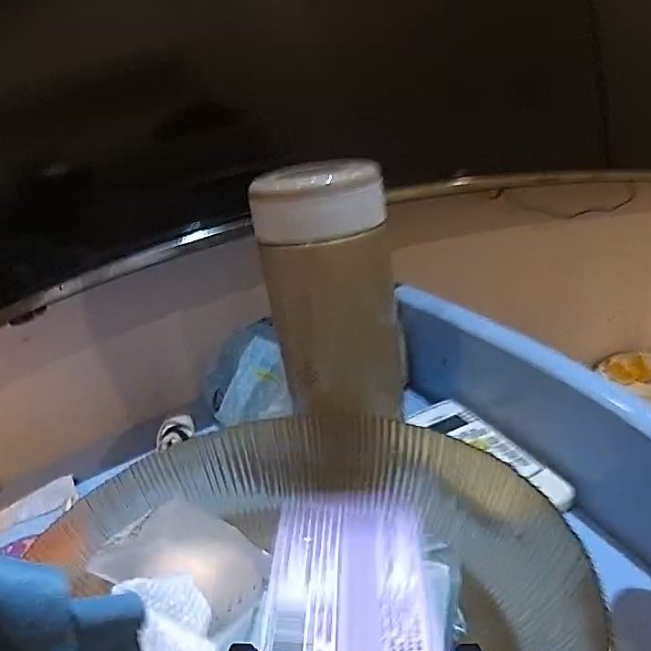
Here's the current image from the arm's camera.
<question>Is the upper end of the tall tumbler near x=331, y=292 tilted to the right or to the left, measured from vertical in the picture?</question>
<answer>left</answer>
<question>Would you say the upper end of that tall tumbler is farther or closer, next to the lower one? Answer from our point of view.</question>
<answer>closer</answer>
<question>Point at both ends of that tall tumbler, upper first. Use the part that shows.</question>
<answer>x=307, y=163 and x=354, y=423</answer>
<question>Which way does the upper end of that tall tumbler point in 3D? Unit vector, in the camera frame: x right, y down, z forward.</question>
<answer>(-0.17, -0.90, -0.41)</answer>
